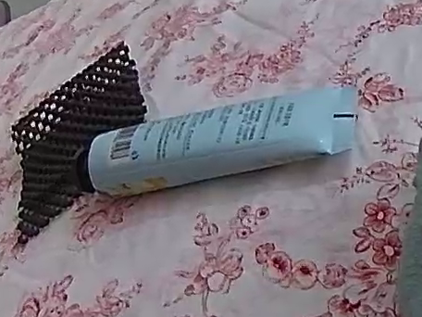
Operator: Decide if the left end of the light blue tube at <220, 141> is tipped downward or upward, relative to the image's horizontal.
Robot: Down.
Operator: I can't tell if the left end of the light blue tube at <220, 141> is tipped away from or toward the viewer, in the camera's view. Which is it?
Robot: Away.
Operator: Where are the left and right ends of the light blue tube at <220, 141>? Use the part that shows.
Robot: <86, 174> and <358, 114>
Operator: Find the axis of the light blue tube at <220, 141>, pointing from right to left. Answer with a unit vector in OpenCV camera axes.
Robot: x=-0.91, y=0.18, z=0.37
